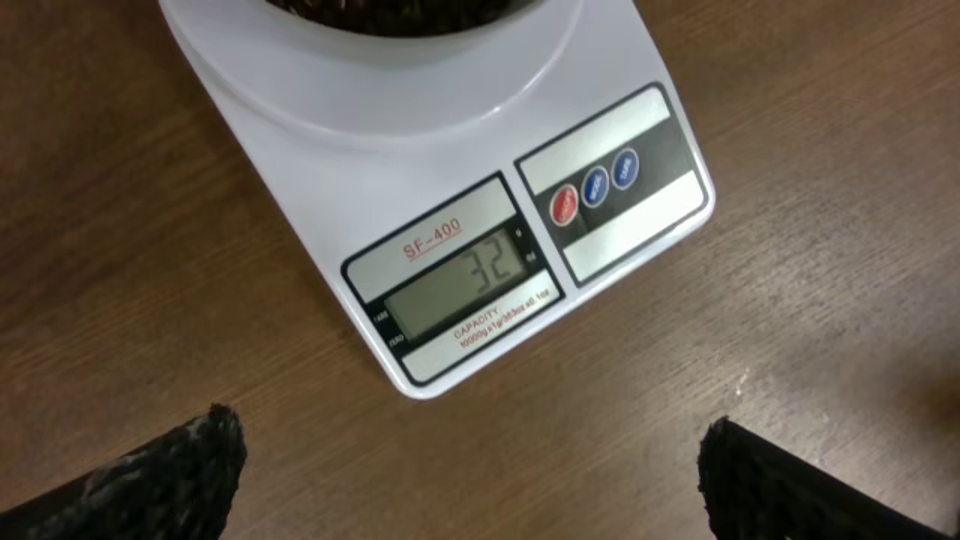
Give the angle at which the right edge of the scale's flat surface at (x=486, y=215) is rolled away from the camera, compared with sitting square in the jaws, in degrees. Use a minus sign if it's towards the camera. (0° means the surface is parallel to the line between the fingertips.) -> 13
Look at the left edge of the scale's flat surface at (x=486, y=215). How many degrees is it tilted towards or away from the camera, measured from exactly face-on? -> 14 deg towards the camera.
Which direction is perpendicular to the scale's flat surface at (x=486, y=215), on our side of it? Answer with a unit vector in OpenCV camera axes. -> [0.22, 0.11, -0.97]
